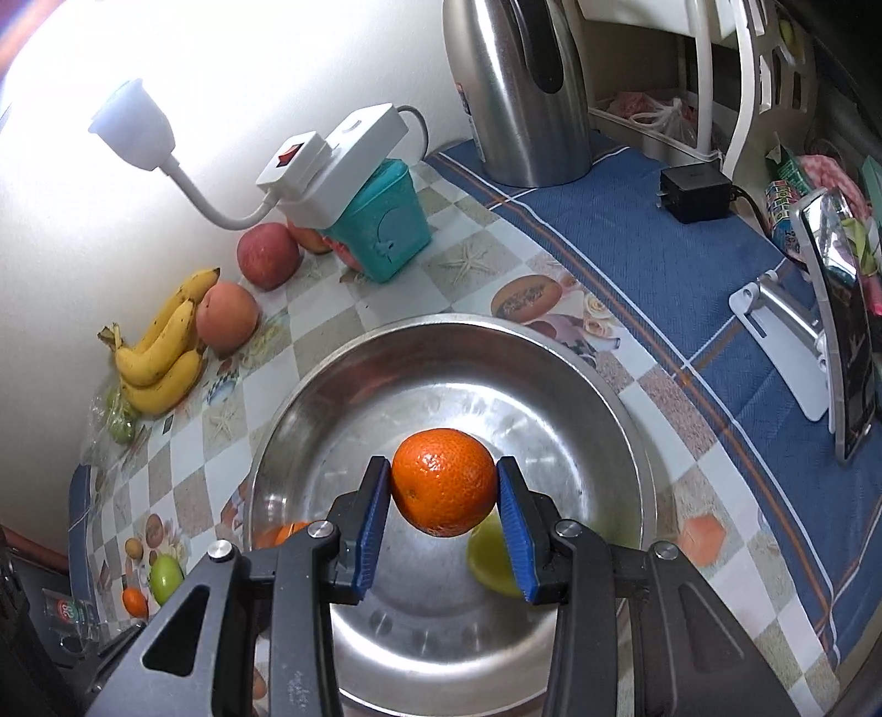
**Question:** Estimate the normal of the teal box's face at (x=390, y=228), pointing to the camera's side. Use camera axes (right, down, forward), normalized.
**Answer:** [0.71, 0.51, -0.49]

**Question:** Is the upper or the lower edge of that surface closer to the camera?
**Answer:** Upper

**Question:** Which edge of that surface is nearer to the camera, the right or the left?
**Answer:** Left

